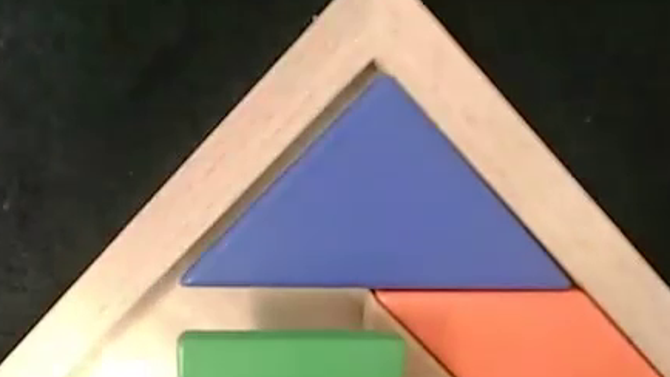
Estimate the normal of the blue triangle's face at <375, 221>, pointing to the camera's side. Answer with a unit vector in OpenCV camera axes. x=0.04, y=0.21, z=-0.98
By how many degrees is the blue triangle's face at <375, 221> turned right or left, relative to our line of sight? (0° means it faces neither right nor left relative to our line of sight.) Right by 6°.
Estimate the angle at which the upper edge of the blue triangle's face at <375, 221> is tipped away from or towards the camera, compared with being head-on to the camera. Towards by 15°.
